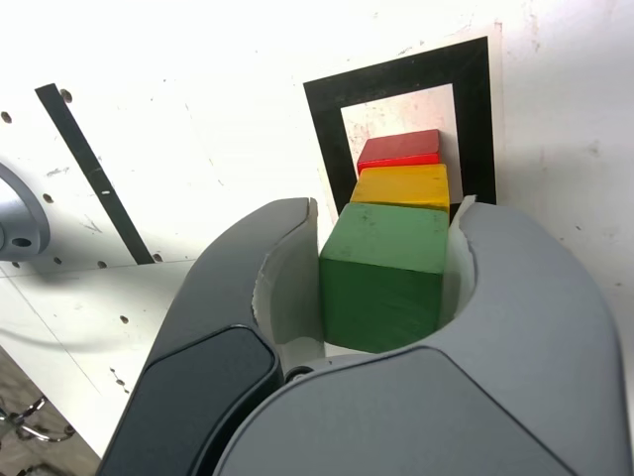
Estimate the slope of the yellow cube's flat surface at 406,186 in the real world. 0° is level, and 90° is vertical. 89 deg
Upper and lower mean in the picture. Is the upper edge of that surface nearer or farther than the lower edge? farther
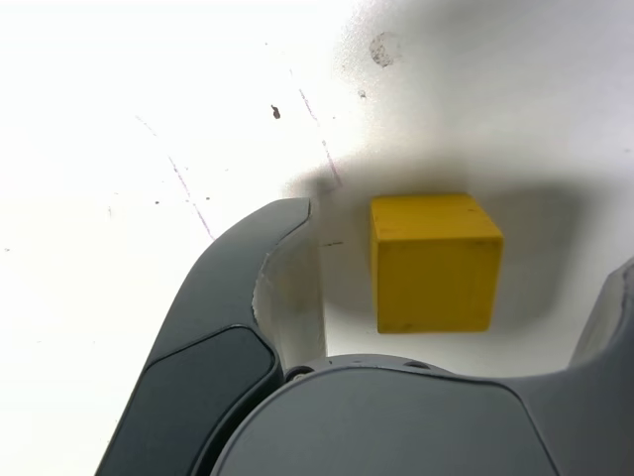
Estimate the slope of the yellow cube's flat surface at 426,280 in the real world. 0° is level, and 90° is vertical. 6 deg
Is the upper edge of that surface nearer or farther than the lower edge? nearer
